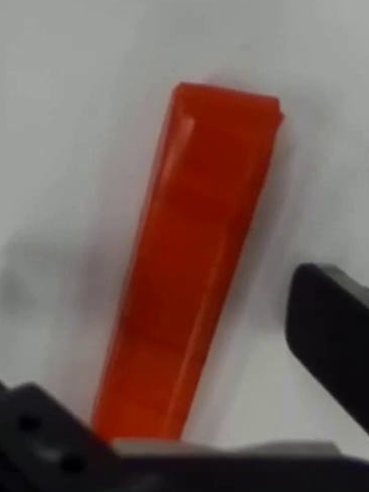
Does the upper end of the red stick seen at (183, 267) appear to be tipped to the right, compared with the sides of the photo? yes
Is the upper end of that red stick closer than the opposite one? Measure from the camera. yes
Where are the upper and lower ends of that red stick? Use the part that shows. (236, 88) and (129, 447)
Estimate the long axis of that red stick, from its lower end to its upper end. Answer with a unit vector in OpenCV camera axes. x=0.26, y=-0.89, z=-0.38
